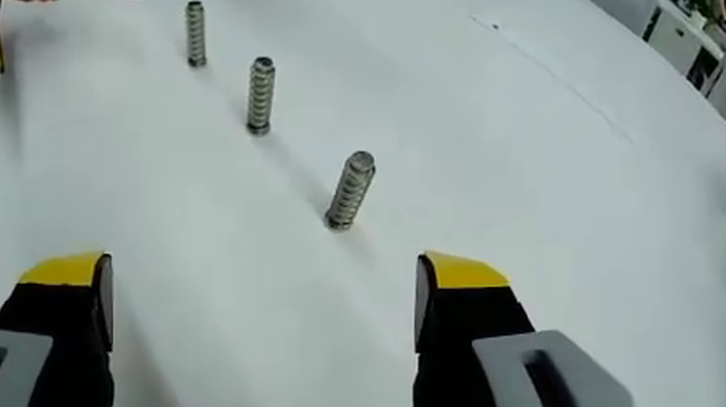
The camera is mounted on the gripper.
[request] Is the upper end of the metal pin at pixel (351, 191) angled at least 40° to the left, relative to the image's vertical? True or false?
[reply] false
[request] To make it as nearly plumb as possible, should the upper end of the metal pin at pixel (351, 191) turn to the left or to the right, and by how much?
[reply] 0°
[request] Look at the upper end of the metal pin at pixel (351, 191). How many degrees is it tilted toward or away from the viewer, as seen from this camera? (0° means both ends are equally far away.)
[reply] toward the viewer by 52°
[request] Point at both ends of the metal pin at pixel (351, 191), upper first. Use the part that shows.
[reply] (366, 152) and (334, 229)
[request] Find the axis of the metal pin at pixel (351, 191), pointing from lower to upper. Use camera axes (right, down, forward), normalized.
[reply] x=0.26, y=-0.55, z=-0.79
